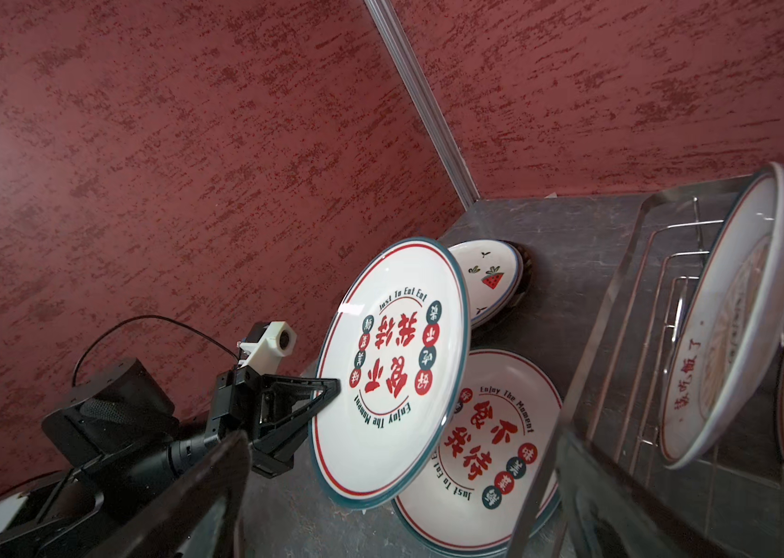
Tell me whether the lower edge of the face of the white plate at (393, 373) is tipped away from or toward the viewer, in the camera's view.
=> toward the viewer
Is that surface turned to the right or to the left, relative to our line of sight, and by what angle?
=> to the left by 53°
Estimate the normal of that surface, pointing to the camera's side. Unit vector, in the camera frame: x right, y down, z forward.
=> x=-0.78, y=-0.39, z=-0.49
